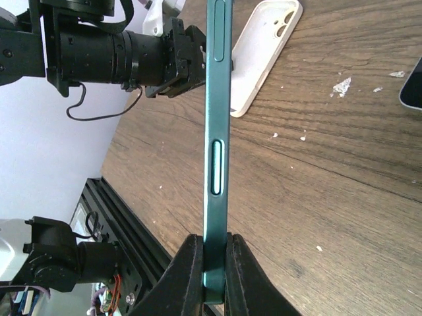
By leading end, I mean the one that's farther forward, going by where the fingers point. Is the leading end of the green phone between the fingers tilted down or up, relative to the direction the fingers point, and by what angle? 71 deg up.
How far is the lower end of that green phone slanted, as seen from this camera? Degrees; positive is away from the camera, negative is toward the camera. 7
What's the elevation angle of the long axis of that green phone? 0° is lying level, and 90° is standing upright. 19 deg.
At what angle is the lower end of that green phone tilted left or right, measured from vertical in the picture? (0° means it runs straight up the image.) 1 deg left.
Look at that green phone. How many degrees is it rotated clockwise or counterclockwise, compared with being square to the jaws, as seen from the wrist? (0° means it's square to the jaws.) 1 deg clockwise.
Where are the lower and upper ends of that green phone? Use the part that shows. (214, 304) and (220, 0)
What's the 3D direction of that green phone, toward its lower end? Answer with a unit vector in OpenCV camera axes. [-0.02, 0.99, 0.11]
